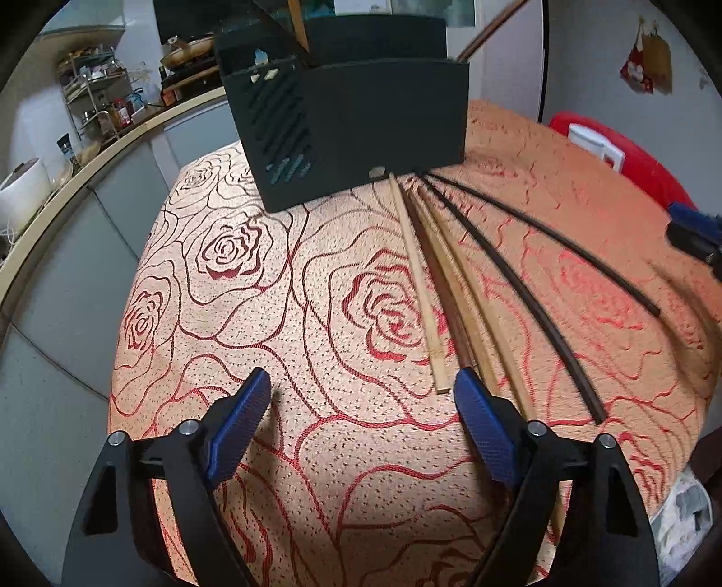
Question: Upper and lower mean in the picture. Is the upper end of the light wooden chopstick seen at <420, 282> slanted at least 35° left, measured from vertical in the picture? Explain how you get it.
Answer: Ends: upper <389, 173>; lower <443, 393>
Result: no

